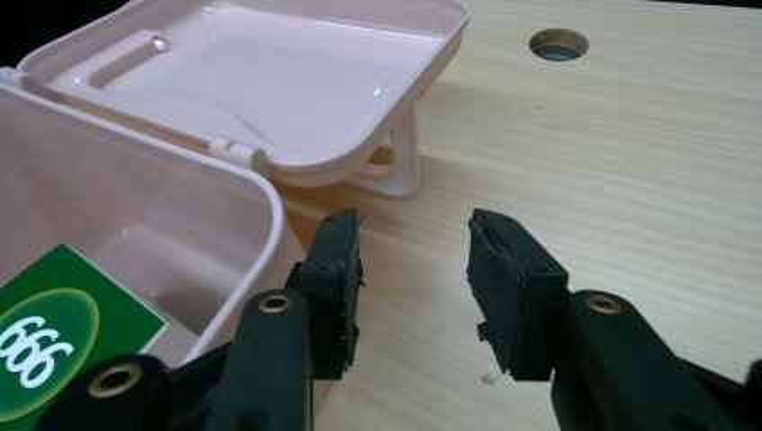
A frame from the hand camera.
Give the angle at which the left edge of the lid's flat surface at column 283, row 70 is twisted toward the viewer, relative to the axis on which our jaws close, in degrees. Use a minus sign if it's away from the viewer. -6
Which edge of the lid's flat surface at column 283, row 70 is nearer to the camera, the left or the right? The right edge
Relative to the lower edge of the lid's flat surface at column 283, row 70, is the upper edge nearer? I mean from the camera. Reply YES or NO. NO
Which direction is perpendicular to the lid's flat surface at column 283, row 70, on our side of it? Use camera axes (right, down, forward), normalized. [-0.10, -0.61, -0.79]
